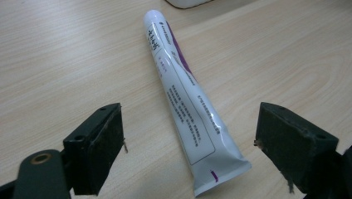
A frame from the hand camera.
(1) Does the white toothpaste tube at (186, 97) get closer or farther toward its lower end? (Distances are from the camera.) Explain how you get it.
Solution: Ends: lower (223, 185); upper (149, 11)
Axis, upper to lower (right, down, forward): (0.31, 0.81, -0.50)
Result: closer
